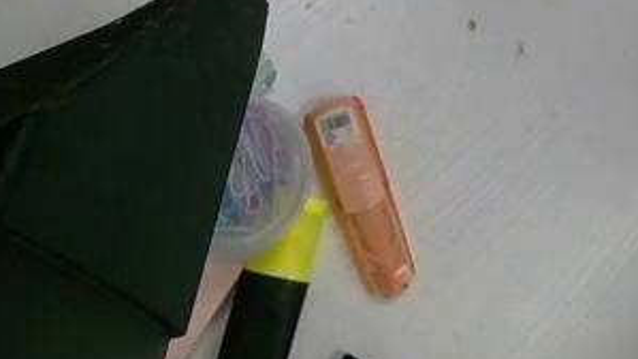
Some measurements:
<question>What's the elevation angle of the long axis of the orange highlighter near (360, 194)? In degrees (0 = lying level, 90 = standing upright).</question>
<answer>3 degrees</answer>
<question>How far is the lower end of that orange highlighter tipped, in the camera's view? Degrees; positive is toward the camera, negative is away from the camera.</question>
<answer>-4</answer>
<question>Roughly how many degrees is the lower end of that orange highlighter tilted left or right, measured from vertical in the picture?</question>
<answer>19 degrees right</answer>
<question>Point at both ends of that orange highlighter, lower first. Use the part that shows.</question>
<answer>(395, 296) and (327, 99)</answer>
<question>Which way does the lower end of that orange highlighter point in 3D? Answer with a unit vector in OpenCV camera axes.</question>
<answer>(0.35, 0.94, 0.03)</answer>
